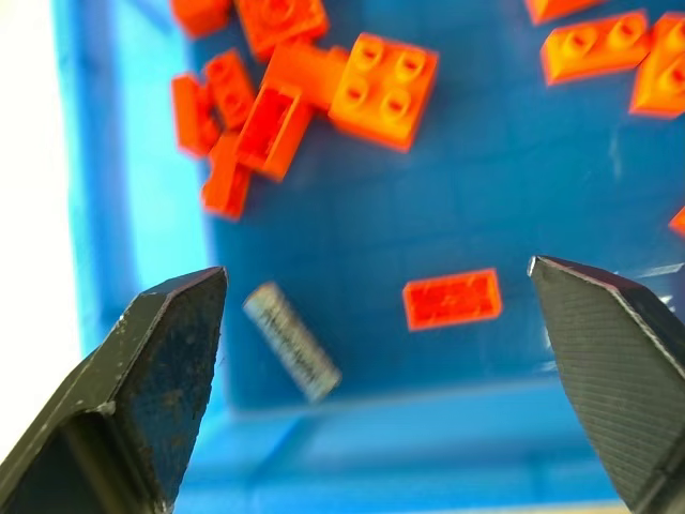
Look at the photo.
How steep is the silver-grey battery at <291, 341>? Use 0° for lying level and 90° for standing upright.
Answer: 2°
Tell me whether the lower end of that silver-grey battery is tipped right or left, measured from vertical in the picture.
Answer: Right
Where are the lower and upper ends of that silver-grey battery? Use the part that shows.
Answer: <329, 392> and <253, 291>
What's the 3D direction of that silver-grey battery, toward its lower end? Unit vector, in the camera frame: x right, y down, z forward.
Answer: [0.62, 0.77, -0.16]
